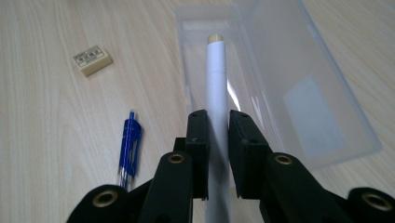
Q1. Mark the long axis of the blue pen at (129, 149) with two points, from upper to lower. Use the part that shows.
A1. (133, 111) and (125, 190)

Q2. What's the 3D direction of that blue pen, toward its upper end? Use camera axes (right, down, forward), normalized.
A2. x=-0.04, y=-0.91, z=0.41

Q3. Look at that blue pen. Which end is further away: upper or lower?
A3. Upper

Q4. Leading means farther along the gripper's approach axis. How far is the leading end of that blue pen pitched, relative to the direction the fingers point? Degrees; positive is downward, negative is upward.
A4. -48

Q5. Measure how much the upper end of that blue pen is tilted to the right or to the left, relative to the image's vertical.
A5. 6° right

